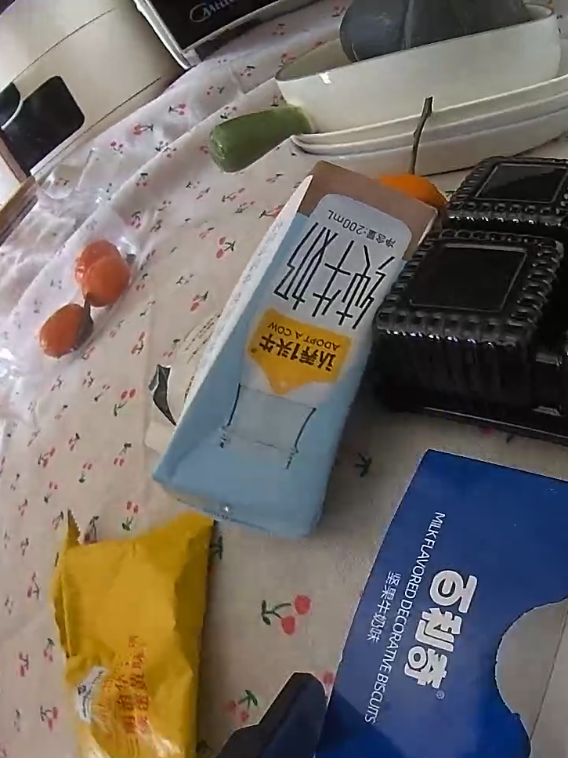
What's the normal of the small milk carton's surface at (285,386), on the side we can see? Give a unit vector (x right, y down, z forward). (0.04, -0.37, -0.93)
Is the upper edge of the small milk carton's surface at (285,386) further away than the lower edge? Yes
